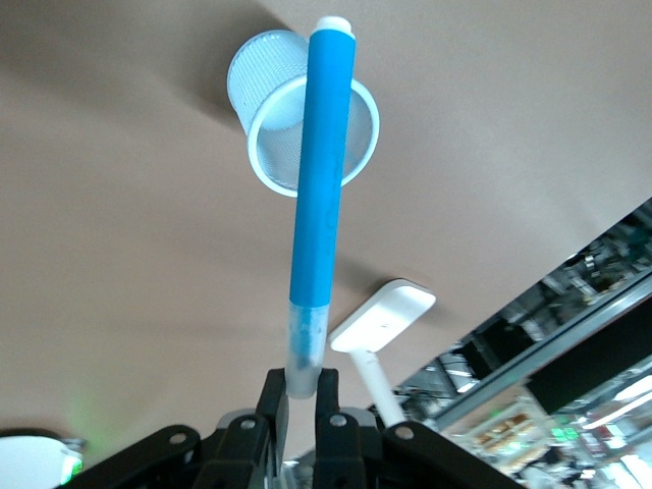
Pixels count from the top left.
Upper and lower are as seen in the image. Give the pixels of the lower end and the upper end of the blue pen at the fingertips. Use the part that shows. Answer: (301, 398) and (333, 17)
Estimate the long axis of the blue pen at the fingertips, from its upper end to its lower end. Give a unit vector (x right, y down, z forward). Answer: (-0.09, 0.97, 0.24)
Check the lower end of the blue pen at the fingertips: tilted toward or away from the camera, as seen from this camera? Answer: Away
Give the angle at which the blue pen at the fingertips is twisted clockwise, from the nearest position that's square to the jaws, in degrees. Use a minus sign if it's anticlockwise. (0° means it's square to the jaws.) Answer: 6
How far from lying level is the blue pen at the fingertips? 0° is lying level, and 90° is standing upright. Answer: 29°
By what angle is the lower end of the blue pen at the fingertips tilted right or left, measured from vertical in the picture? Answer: 5° left
